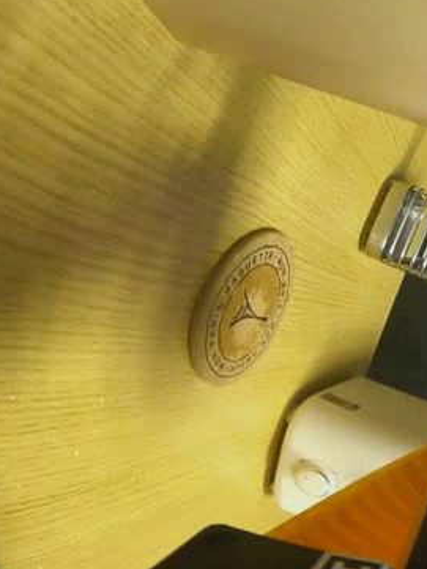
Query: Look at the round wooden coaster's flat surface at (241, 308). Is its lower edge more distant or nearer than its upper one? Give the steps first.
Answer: Normal (right, down, forward): [0.80, 0.28, -0.53]
Result: More distant.
